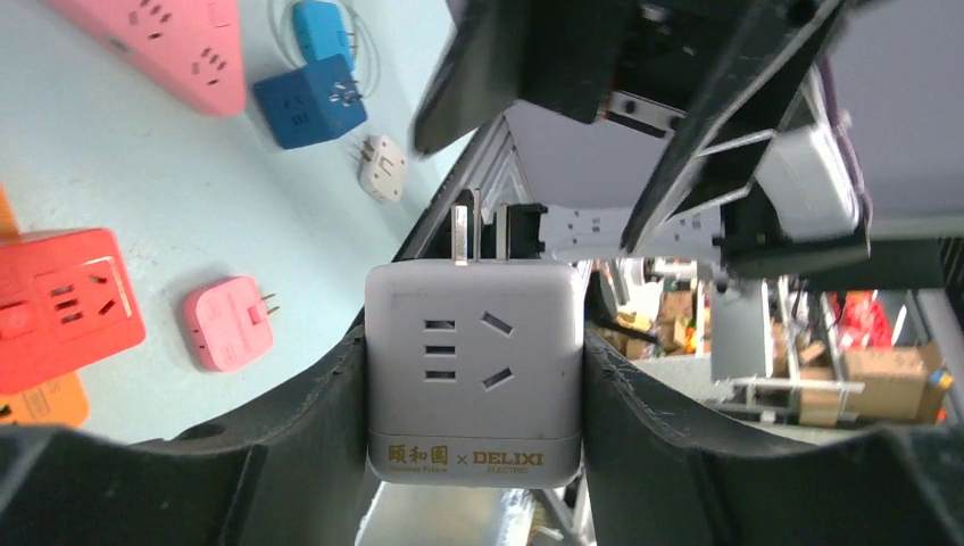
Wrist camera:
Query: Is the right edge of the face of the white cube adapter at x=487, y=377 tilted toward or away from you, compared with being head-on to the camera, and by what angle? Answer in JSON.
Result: {"direction": "toward", "degrees": 2}
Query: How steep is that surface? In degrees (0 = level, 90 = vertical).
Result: 64 deg
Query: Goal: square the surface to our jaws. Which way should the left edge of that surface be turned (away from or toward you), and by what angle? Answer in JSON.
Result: {"turn": "toward", "degrees": 2}
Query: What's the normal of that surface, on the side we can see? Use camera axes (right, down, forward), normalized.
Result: [-0.04, 0.03, -1.00]
